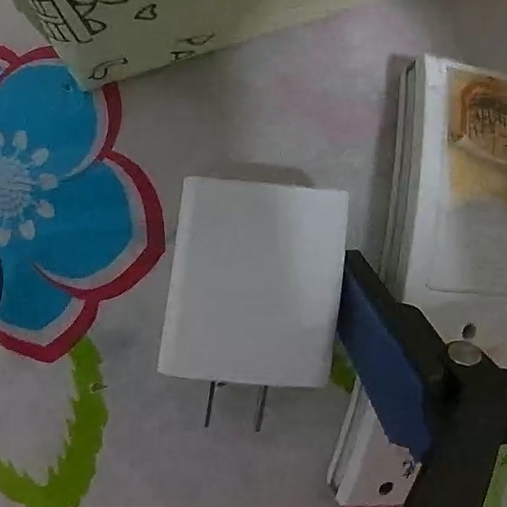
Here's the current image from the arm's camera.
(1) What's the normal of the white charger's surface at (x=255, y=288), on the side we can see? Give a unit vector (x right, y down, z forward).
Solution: x=0.11, y=0.01, z=-0.99
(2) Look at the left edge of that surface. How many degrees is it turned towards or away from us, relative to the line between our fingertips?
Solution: 6° away from us
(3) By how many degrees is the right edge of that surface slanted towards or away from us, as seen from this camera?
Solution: 7° away from us
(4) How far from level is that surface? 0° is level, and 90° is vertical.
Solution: 1°
